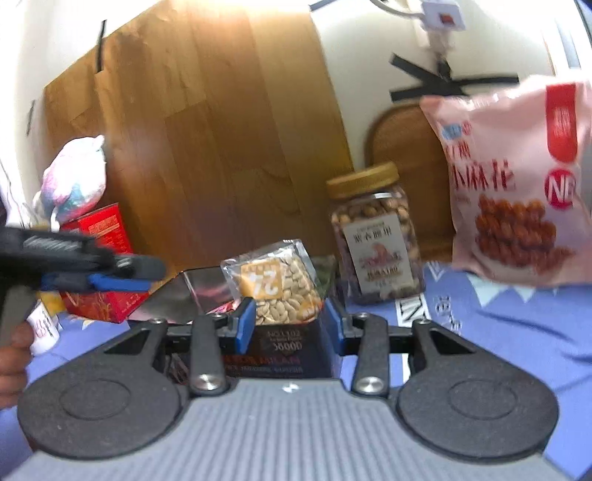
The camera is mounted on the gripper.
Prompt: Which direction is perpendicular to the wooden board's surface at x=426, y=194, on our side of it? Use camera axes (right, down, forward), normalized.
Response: [-0.36, 0.38, -0.85]

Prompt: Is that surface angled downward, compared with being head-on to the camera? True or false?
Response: true

